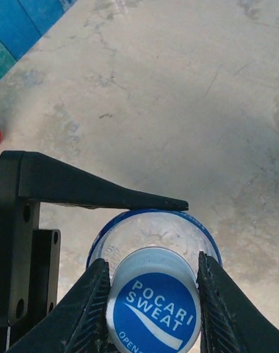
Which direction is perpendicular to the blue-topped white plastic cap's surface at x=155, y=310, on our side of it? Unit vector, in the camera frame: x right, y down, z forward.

x=-0.01, y=-0.14, z=-0.99

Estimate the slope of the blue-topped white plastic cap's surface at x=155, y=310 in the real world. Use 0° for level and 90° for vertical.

22 degrees

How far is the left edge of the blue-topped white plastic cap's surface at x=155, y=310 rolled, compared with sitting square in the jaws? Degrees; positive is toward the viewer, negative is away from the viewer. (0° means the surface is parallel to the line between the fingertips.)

3

